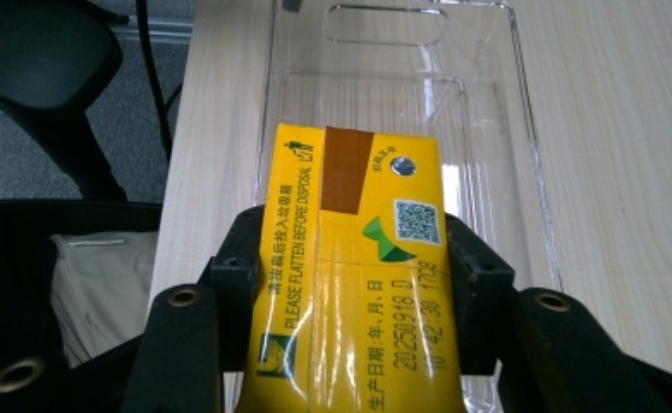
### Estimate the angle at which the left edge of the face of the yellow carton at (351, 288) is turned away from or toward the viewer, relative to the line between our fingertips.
1 degree away from the viewer

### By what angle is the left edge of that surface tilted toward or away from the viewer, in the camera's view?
6 degrees toward the viewer

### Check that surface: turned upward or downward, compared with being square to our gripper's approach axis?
upward

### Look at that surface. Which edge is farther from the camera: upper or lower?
the upper edge

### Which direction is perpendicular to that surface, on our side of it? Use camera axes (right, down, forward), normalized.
x=0.07, y=-0.43, z=-0.90

